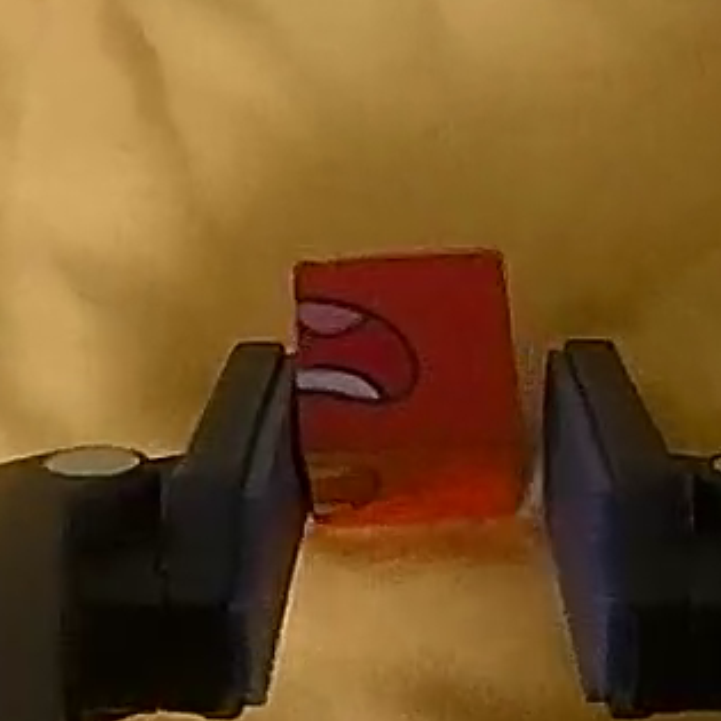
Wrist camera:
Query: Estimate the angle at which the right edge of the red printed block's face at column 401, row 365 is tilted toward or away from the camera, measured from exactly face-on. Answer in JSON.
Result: {"direction": "toward", "degrees": 3}
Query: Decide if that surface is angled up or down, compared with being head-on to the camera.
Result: Up
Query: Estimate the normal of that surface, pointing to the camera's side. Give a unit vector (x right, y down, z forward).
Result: x=-0.07, y=-0.41, z=-0.91
